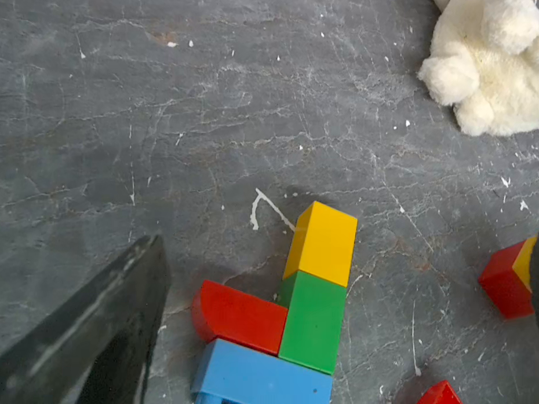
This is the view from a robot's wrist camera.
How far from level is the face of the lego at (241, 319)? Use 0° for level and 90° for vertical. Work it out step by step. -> Normal (right, down, forward): [0.27, -0.31, -0.91]
Up: [0.27, -0.32, -0.91]
Result: 0 deg
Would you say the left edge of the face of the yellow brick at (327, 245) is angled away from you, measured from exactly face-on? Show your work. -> Normal (right, down, forward): [0.24, -0.29, -0.93]
Result: no
